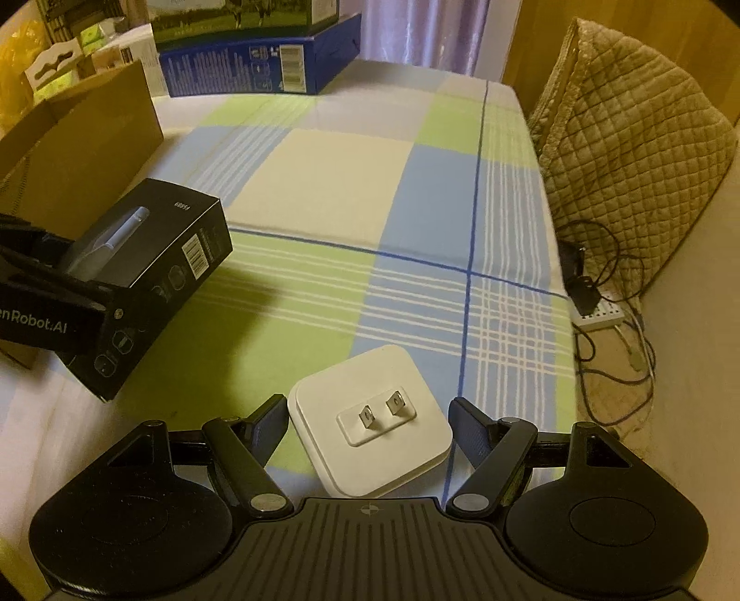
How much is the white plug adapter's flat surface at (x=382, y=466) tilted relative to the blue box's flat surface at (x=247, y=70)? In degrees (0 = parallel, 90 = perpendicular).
88 degrees
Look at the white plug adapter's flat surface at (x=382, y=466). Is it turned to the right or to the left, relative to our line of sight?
To the right
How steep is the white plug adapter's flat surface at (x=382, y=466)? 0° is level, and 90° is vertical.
5 degrees
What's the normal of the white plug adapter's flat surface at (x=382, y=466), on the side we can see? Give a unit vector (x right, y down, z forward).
(0.13, -0.54, -0.83)
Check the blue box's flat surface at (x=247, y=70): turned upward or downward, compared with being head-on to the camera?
Downward
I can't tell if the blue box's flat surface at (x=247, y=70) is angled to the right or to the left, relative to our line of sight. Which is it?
To the left
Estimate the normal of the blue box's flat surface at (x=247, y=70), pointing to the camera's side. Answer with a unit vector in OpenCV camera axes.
(-0.25, 0.81, -0.52)
